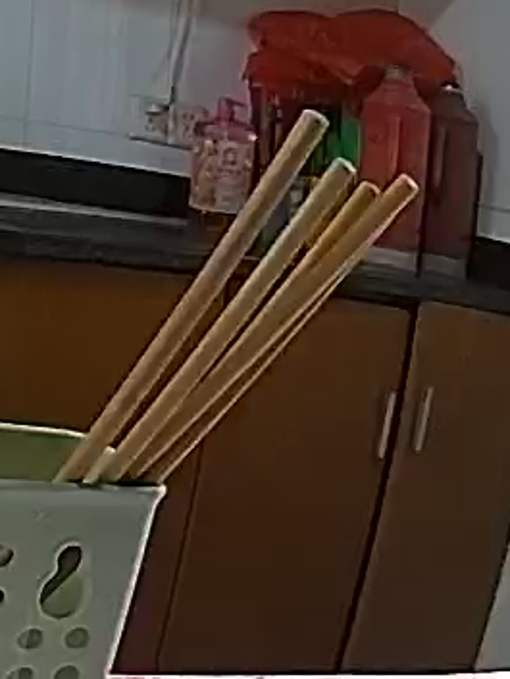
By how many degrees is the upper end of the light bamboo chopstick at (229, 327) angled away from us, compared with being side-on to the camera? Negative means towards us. -10
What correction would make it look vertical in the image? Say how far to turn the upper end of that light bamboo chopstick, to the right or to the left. Turn it 38 deg to the left.
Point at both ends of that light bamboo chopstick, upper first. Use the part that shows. (350, 163) and (99, 487)
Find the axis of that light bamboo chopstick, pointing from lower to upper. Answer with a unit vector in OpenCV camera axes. x=0.63, y=-0.76, z=-0.16
